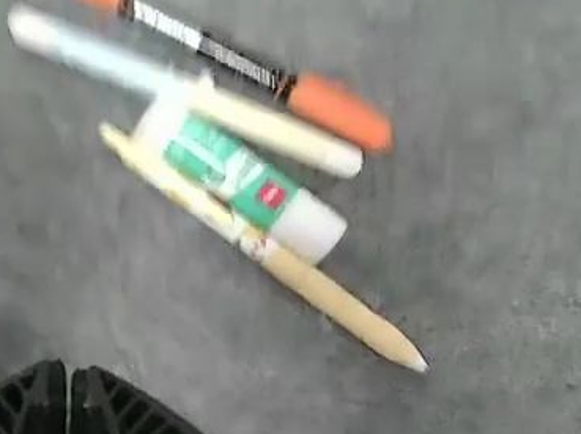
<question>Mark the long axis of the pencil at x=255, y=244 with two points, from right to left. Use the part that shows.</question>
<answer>x=426, y=369 and x=98, y=129</answer>
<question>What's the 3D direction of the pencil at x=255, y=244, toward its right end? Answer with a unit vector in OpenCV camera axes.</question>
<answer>(0.80, 0.60, 0.04)</answer>
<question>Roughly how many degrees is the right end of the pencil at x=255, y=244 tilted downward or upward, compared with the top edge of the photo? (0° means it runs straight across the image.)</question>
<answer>36 degrees down</answer>
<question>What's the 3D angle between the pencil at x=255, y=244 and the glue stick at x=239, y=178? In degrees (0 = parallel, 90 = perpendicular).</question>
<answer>1 degree</answer>
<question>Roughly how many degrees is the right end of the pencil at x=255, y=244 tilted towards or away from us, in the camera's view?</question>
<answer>2 degrees away</answer>
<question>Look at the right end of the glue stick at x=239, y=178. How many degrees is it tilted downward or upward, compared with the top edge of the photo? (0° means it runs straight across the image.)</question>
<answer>35 degrees down</answer>
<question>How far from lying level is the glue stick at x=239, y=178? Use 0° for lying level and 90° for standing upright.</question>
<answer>1 degree</answer>
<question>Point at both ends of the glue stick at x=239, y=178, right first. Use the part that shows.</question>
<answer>x=335, y=245 and x=145, y=113</answer>
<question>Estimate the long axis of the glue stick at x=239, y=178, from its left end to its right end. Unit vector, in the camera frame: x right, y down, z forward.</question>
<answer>(0.81, 0.58, 0.04)</answer>
